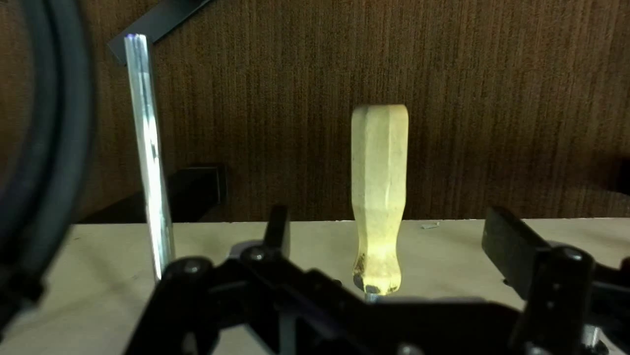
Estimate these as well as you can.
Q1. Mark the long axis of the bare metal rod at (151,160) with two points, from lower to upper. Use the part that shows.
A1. (167,279) and (134,33)

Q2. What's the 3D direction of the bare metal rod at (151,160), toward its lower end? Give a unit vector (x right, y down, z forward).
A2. (0.02, 0.97, 0.24)

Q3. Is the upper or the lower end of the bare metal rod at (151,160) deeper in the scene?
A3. the lower end

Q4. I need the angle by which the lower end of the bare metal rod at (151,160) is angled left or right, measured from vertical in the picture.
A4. right by 8°

